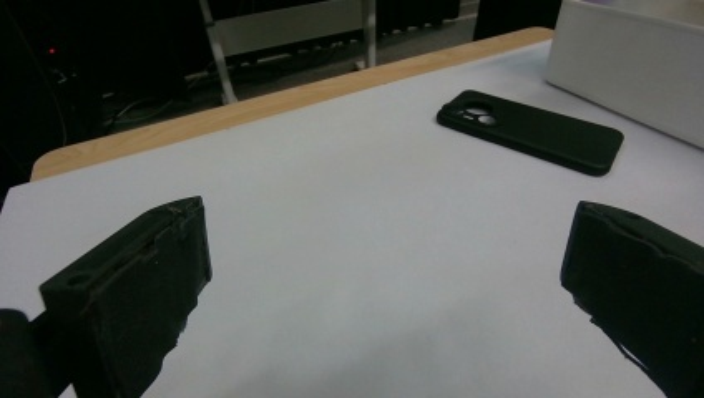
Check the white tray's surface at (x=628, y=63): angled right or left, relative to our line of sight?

Left

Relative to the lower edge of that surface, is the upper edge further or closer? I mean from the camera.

Closer

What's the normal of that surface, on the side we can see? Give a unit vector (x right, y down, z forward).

(-0.87, 0.38, -0.31)

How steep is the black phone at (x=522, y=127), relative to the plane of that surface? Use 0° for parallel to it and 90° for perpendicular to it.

21 deg

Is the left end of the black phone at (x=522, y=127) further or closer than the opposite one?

Further

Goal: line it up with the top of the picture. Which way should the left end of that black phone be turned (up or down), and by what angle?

Turn it 18 deg down

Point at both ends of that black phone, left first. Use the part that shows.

(x=441, y=100) and (x=616, y=158)

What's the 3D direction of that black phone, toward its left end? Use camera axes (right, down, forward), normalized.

(-0.76, -0.42, 0.49)

